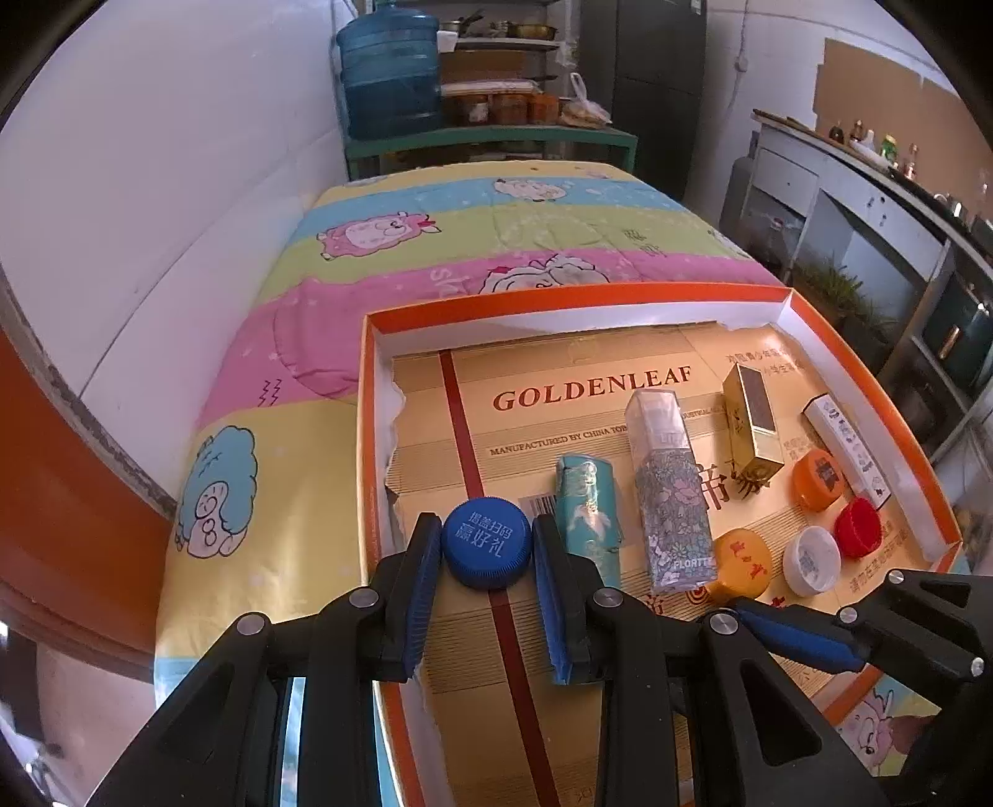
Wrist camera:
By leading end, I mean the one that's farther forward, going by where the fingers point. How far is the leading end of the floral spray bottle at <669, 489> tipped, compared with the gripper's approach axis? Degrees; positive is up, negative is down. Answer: 40
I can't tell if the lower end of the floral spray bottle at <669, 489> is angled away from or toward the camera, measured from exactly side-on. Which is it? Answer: toward
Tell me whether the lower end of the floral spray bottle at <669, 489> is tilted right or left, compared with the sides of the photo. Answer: right
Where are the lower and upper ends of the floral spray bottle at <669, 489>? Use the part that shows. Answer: <684, 591> and <646, 387>
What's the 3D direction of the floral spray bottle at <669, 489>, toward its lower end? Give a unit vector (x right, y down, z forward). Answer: (-0.02, 0.79, -0.61)
